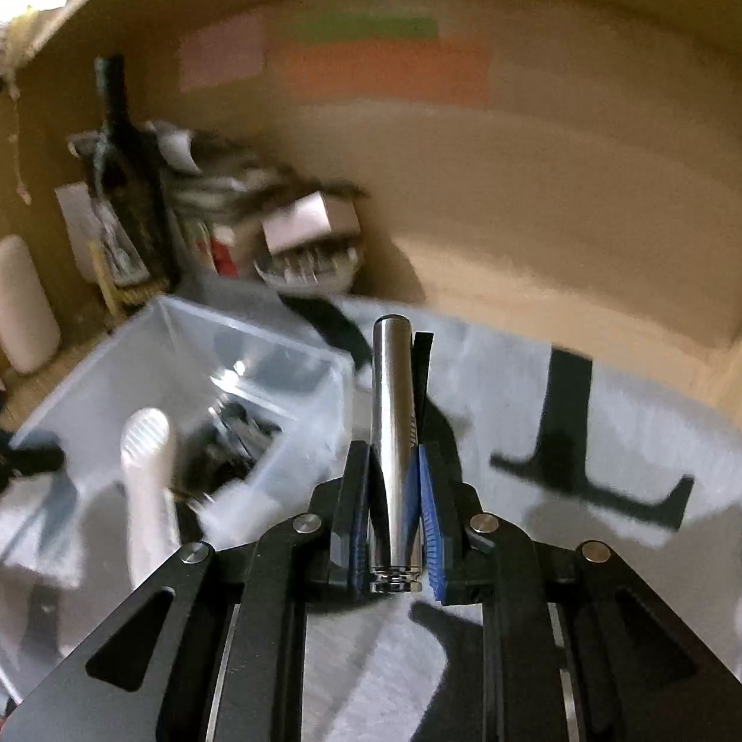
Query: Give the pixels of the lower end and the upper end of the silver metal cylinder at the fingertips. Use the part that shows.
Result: (395,591) and (394,315)
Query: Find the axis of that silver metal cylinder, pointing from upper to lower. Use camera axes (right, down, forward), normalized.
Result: x=-0.02, y=0.89, z=-0.46
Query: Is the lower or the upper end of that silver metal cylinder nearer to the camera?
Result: lower
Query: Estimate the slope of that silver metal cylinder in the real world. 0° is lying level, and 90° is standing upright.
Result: 17°
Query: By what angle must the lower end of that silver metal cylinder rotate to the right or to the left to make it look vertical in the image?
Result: 0°
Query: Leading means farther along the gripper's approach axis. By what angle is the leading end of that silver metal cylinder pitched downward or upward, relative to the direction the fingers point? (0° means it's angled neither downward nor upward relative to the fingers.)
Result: 47° up
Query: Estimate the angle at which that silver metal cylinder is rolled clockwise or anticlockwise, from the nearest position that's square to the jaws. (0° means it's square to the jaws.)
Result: 0°
